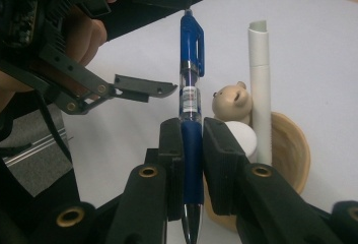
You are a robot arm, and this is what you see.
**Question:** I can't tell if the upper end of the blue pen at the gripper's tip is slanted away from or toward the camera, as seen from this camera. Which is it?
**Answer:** Away from the camera

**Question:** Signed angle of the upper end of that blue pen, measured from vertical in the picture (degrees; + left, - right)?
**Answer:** 1

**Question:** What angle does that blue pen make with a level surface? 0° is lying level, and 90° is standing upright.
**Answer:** 16°

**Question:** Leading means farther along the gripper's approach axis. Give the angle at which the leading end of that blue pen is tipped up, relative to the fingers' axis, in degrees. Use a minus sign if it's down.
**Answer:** 49

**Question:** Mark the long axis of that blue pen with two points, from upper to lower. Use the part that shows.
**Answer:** <190, 9> and <193, 243>

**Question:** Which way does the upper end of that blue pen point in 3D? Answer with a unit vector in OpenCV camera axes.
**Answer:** (0.01, -0.92, 0.40)

